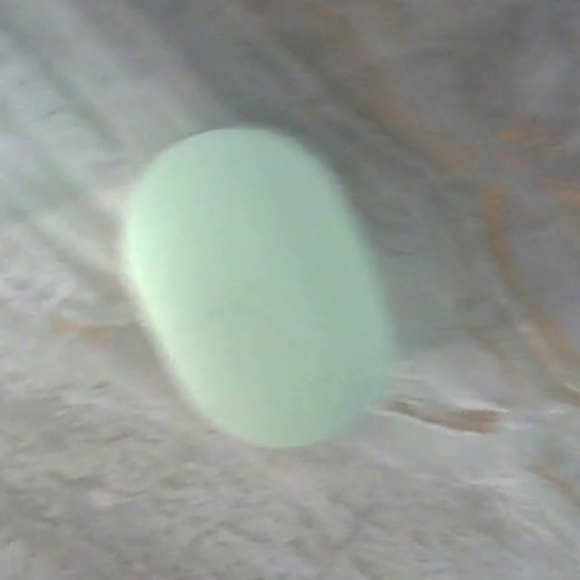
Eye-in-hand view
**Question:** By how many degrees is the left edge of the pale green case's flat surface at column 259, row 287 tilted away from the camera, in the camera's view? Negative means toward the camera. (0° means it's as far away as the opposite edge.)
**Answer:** 3

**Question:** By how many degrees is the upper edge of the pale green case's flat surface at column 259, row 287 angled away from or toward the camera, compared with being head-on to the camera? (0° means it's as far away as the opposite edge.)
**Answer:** 15 degrees toward.

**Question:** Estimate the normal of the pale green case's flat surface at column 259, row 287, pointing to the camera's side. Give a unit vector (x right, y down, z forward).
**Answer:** [-0.02, 0.27, -0.96]

